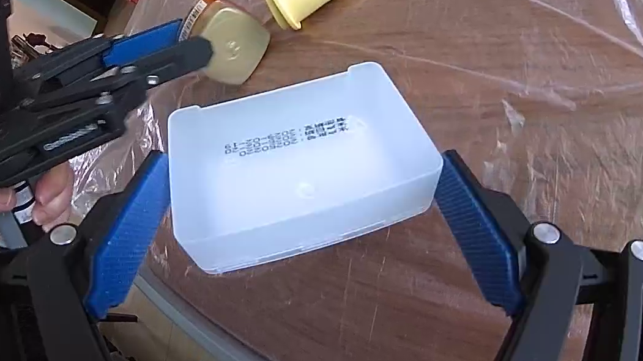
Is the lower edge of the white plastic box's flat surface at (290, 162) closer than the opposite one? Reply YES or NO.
YES
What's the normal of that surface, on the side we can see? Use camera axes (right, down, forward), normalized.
[-0.09, -0.37, -0.92]
